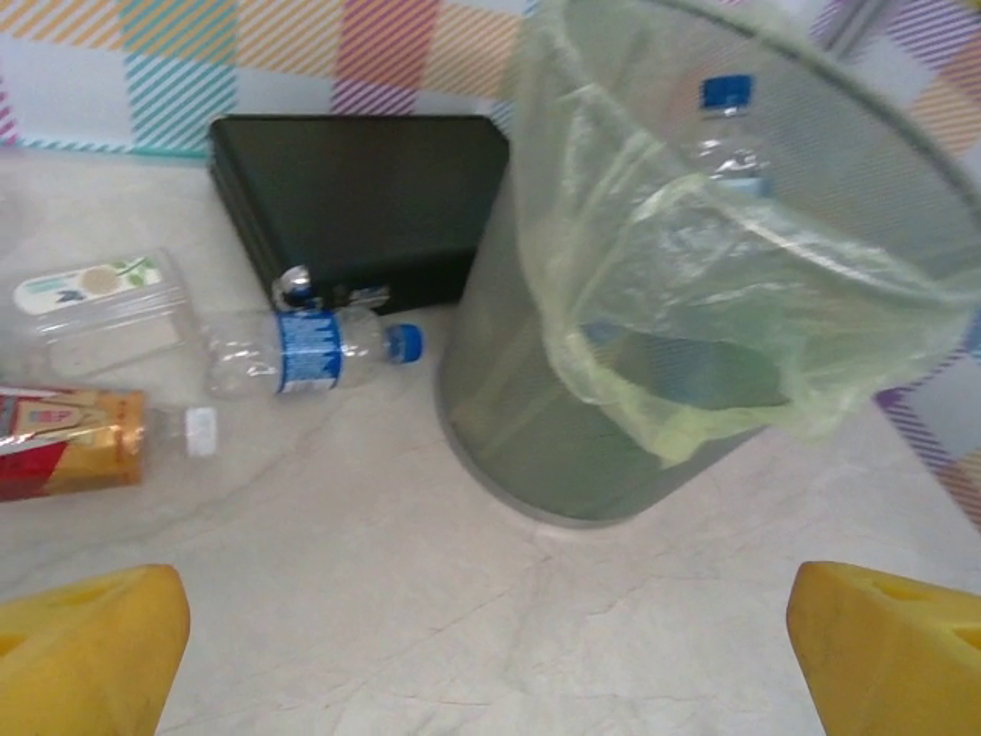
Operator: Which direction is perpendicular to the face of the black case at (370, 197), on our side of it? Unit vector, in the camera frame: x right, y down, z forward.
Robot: (0.33, -0.60, -0.73)
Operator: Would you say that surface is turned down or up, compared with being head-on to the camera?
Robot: Up.
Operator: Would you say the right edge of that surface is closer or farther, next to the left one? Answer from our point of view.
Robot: Farther.
